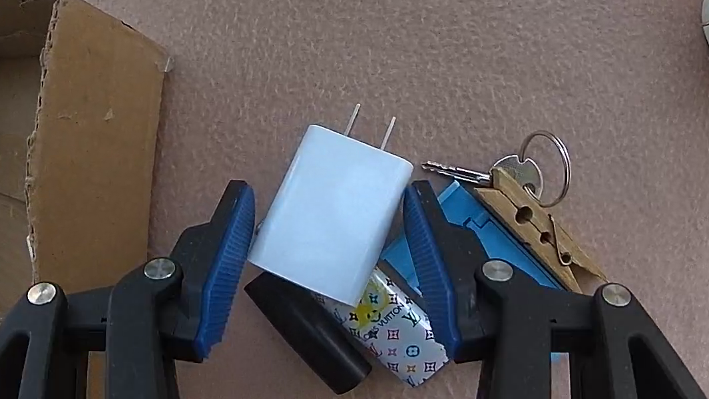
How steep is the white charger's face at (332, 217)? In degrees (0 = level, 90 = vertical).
18°.
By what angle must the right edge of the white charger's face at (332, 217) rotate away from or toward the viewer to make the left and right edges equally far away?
Turn it 1° toward the viewer.
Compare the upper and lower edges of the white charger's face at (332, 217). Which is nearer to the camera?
The lower edge.
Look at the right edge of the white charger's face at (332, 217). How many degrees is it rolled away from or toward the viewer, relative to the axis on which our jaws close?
0°.
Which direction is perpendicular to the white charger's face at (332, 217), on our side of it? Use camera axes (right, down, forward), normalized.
(0.07, -0.19, -0.98)
